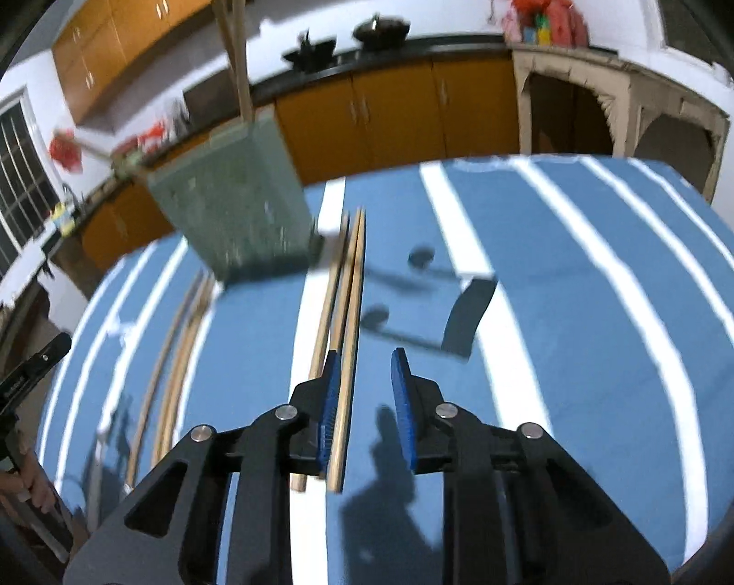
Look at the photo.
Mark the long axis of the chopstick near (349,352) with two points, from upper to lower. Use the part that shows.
(365,209) and (336,492)
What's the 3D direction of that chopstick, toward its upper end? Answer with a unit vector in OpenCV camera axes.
(0.06, -0.76, 0.65)
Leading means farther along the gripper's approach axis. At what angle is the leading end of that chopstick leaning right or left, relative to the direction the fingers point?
right by 4°
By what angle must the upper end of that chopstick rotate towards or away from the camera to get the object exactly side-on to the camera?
turn it towards the camera by 38°
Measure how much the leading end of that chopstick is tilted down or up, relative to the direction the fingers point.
up by 33°
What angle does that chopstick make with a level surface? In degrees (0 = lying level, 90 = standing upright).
1°
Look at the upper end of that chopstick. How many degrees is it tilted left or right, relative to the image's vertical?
right by 6°
